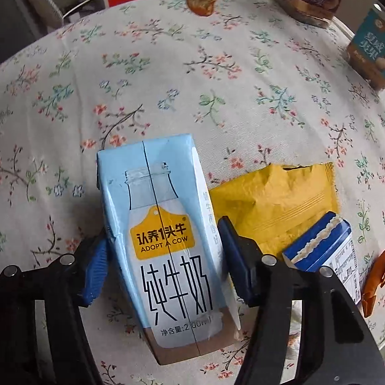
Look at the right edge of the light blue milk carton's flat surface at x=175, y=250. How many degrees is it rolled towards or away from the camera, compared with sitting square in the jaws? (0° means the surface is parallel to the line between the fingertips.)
Away by 4 deg
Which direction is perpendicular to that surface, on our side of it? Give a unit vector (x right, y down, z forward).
[0.18, -0.21, -0.96]
